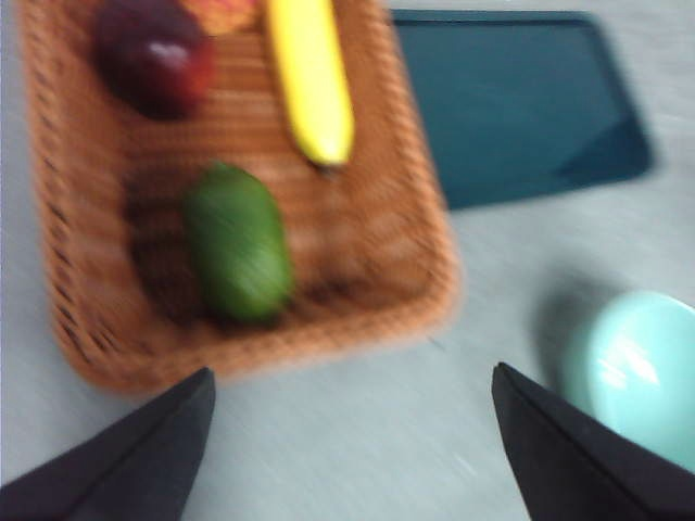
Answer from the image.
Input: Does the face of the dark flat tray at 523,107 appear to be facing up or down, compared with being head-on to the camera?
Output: up
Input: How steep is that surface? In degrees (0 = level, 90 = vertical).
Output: 1 degree
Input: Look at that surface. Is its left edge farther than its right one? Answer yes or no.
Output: no
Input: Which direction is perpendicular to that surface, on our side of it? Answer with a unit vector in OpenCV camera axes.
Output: x=0.28, y=-0.28, z=-0.92
